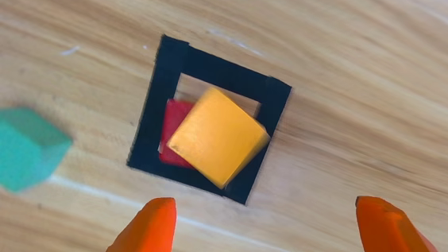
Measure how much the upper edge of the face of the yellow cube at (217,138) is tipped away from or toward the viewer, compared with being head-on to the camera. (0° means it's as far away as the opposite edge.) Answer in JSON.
{"direction": "toward", "degrees": 7}

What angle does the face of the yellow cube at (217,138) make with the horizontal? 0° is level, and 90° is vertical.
1 degree

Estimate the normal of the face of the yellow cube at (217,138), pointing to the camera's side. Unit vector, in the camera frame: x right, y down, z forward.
(-0.04, 0.08, -1.00)

